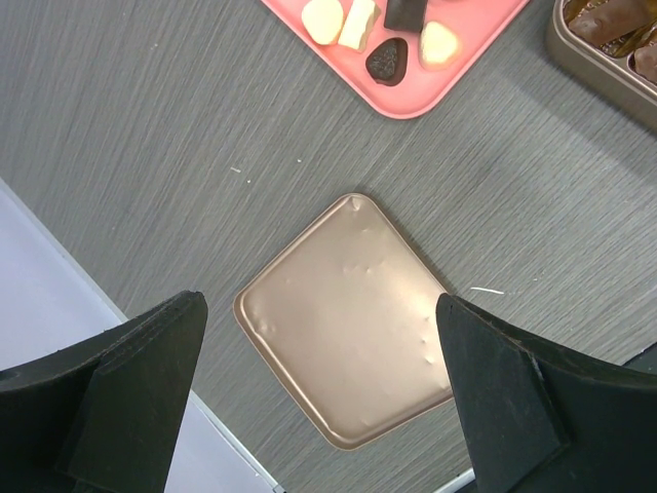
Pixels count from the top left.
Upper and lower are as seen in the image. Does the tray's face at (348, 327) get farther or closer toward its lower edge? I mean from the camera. farther
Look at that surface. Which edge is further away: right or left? left
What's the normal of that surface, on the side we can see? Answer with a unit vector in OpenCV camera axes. (-0.40, 0.20, -0.89)
